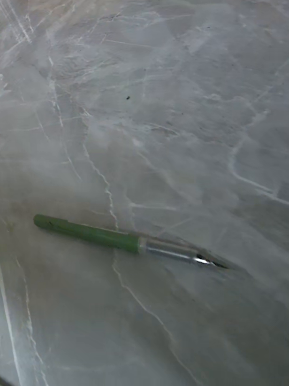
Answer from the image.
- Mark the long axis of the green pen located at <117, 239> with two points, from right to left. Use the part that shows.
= <227, 263> and <34, 221>
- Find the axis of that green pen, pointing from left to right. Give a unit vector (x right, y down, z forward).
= x=0.97, y=0.04, z=-0.25
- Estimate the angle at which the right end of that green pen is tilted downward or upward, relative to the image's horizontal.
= 12° down
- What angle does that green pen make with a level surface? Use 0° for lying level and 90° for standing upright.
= 0°
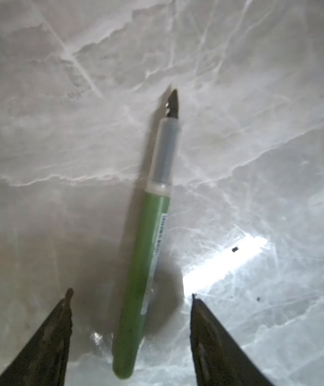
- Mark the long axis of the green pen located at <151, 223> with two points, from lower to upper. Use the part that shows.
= <121, 378> and <177, 89>
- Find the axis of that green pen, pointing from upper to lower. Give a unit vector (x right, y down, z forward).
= x=-0.20, y=0.98, z=-0.06
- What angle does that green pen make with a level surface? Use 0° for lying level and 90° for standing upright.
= 5°
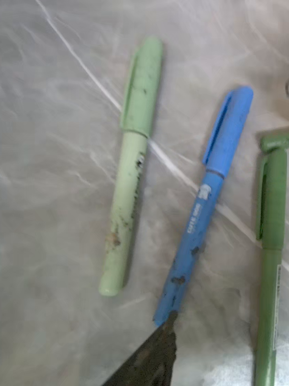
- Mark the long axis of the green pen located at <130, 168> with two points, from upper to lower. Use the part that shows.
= <149, 35> and <111, 295>
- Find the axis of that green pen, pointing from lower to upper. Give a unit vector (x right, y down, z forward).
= x=0.13, y=-0.98, z=0.17
